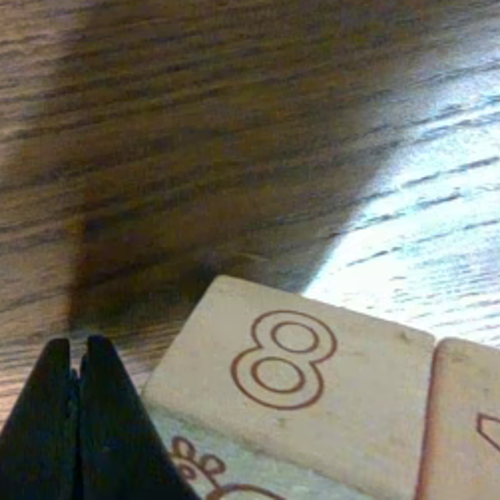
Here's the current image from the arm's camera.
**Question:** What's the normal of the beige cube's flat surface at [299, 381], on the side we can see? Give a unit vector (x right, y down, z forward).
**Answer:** [0.13, -0.76, -0.64]

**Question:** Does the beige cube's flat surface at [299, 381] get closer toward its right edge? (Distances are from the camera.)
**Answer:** No

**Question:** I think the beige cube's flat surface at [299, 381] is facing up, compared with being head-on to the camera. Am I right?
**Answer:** Yes

